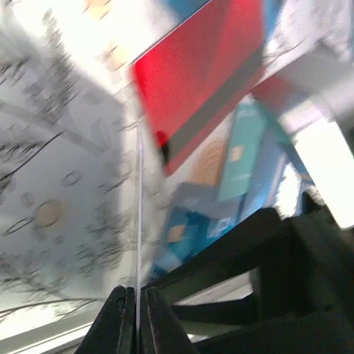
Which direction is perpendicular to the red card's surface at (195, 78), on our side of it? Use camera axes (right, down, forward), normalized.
(0.78, 0.31, -0.55)
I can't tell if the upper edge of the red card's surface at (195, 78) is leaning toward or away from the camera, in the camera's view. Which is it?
Toward the camera
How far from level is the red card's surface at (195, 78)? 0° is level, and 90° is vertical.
0°
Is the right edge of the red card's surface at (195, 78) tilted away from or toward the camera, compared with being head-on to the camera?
Away from the camera
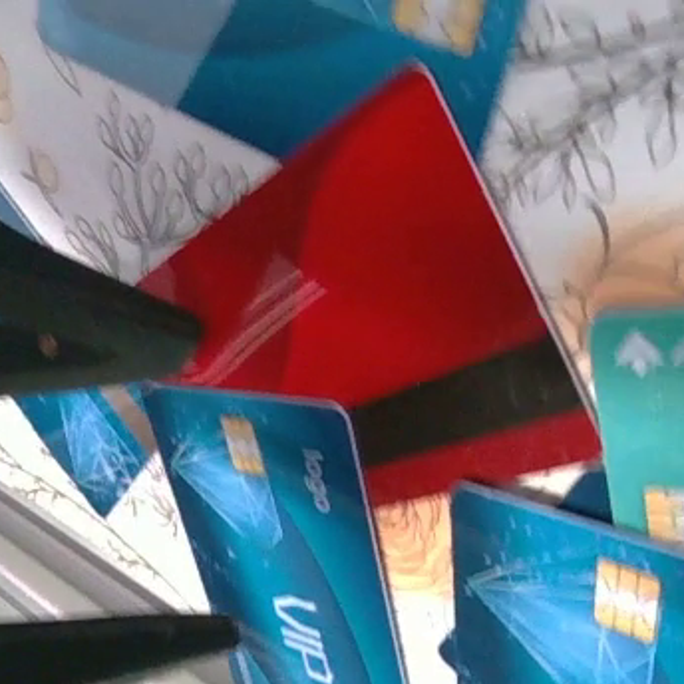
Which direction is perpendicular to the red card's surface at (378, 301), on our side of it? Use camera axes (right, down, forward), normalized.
(-0.62, 0.35, -0.71)
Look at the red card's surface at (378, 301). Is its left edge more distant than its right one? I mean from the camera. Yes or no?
Yes
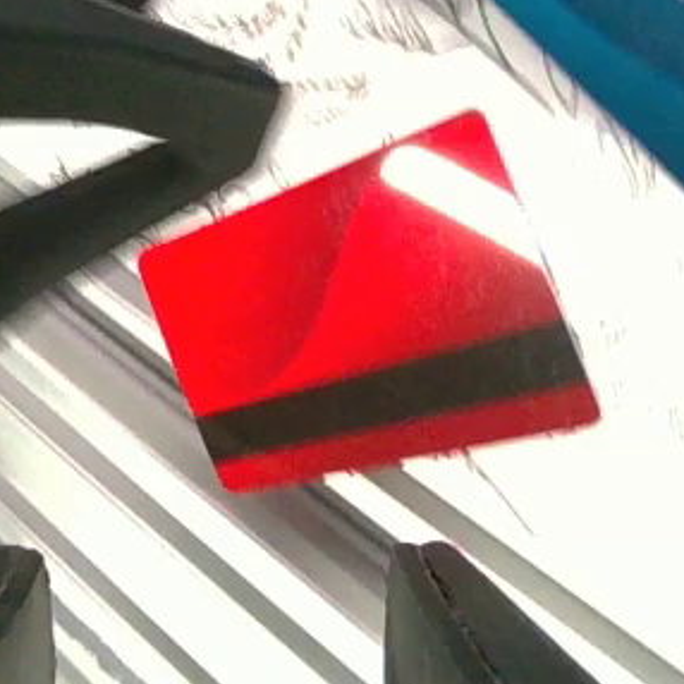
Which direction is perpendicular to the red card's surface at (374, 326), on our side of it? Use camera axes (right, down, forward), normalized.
(-0.54, 0.29, -0.79)
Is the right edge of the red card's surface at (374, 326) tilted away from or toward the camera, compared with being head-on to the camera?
Toward the camera
